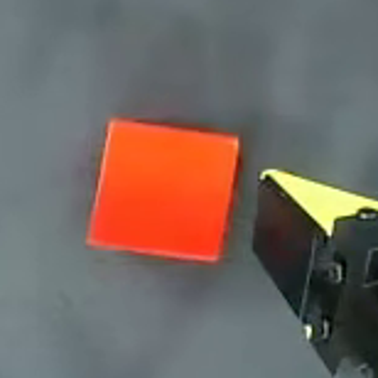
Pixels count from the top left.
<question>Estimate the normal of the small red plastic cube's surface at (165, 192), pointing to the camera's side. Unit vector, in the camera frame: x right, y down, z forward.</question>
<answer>(0.09, 0.11, -0.99)</answer>
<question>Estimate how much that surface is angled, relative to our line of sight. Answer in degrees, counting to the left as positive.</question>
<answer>-3</answer>
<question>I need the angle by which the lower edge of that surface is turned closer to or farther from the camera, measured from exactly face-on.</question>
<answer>Farther from the camera by 7 deg</answer>
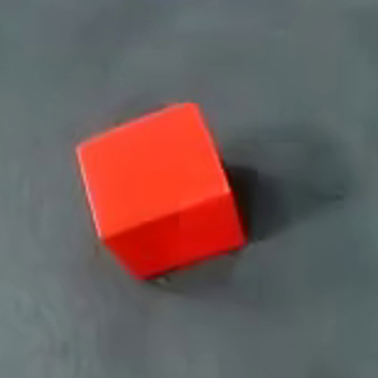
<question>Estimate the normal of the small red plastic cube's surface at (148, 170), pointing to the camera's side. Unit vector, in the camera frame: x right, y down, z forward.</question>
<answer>(-0.21, -0.48, -0.85)</answer>
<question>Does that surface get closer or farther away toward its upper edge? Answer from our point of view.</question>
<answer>Farther away</answer>
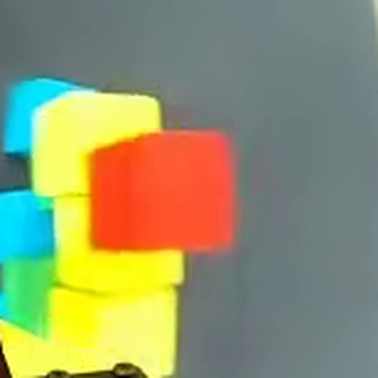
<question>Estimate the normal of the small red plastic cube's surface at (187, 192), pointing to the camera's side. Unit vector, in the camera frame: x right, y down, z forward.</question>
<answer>(0.60, -0.07, -0.79)</answer>
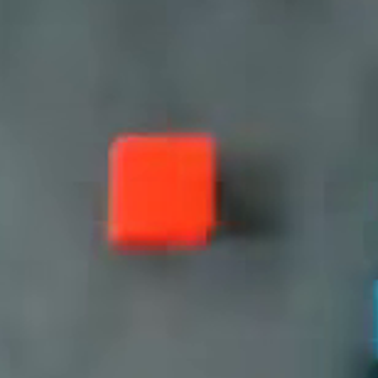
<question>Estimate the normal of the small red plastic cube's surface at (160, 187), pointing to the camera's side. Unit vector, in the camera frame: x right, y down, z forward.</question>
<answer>(0.03, -0.23, -0.97)</answer>
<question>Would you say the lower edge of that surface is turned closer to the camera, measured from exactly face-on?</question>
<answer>Yes</answer>
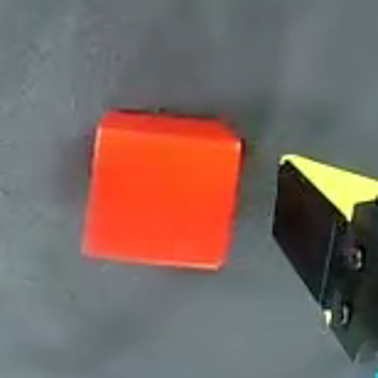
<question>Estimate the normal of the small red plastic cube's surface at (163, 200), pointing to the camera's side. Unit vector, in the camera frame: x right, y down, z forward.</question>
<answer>(0.05, 0.25, -0.97)</answer>
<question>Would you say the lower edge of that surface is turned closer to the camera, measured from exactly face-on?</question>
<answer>No</answer>
